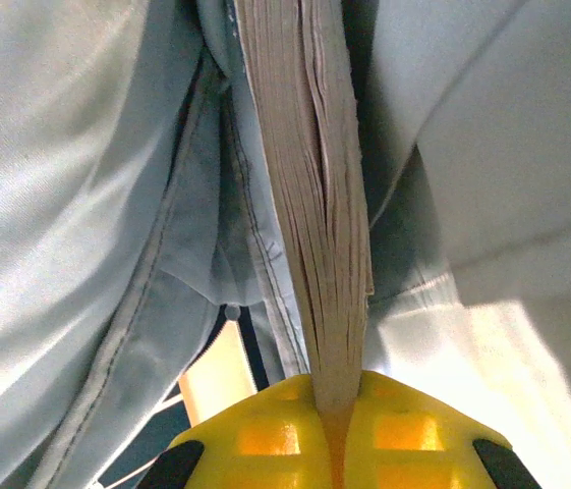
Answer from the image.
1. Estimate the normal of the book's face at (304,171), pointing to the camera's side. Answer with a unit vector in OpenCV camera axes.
(-0.05, -0.01, -1.00)
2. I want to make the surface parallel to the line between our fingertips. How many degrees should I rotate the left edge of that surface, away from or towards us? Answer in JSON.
{"turn": "away", "degrees": 3}
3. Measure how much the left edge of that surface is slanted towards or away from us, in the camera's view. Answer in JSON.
{"direction": "none", "degrees": 0}
